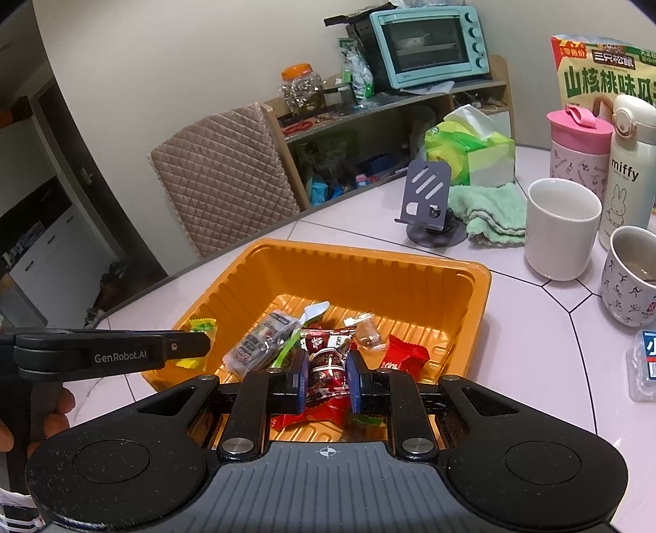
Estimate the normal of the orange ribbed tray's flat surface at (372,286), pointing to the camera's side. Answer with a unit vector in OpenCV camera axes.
(-0.56, 0.46, -0.69)
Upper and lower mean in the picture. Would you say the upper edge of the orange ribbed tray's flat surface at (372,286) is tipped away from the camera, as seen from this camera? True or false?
False
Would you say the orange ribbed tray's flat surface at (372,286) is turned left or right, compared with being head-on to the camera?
Left
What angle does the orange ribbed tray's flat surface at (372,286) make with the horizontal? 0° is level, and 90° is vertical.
76°
